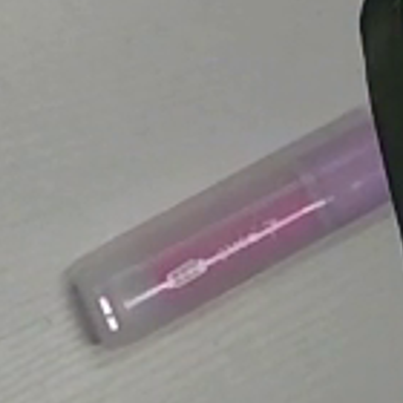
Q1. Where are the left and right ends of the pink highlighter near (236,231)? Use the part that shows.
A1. (84,319) and (387,144)

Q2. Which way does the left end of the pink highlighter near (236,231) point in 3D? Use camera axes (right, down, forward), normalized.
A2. [-0.82, 0.45, -0.34]

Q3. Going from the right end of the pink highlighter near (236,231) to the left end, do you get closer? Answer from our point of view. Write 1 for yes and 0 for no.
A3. 1

